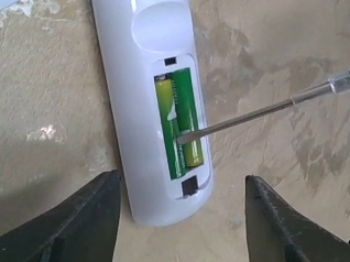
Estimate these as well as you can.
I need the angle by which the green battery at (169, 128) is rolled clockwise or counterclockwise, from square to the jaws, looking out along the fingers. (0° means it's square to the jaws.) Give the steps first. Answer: Ends: upper (162, 78); lower (177, 178)
Axis, lower to upper (right, down, forward): [-0.14, -0.96, -0.24]
Fingers: [0.04, -0.77, 0.64]
Result: Counterclockwise by 9 degrees.
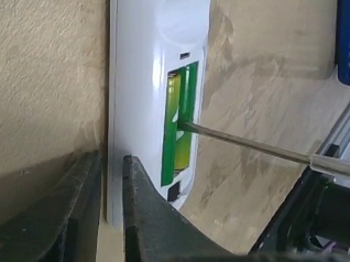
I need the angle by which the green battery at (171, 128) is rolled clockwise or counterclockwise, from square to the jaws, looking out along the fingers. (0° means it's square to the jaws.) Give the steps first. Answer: Ends: upper (175, 71); lower (166, 185)
Axis, lower to upper (right, down, forward): [0.07, -0.92, -0.39]
Fingers: [-0.07, -0.80, 0.60]
Result: Clockwise by 2 degrees.
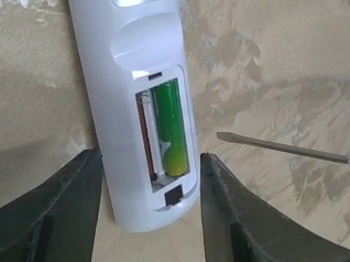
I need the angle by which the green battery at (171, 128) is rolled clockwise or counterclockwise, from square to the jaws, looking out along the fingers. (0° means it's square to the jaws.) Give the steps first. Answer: Ends: upper (164, 80); lower (178, 176)
Axis, lower to upper (right, down, forward): [-0.13, -0.88, -0.46]
Fingers: [-0.01, -0.80, 0.60]
Result: Counterclockwise by 9 degrees.
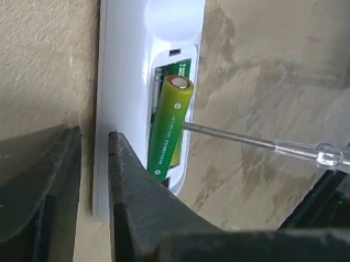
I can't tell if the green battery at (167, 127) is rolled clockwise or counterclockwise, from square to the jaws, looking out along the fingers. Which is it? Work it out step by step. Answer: Ends: upper (180, 75); lower (154, 179)
Axis, lower to upper (right, down, forward): [0.21, -0.81, -0.55]
Fingers: [-0.09, -0.83, 0.55]
Result: Clockwise.
